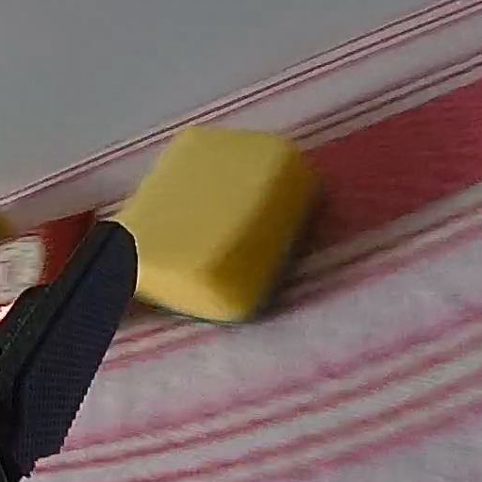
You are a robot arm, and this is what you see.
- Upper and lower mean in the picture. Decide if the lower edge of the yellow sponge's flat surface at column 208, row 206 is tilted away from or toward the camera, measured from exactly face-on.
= Toward
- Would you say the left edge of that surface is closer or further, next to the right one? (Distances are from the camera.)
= Further
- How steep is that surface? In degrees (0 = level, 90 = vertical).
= 3 degrees
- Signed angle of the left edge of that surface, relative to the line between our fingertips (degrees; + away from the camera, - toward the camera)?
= 14
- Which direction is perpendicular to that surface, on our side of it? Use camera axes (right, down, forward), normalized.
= (-0.35, -0.59, -0.73)
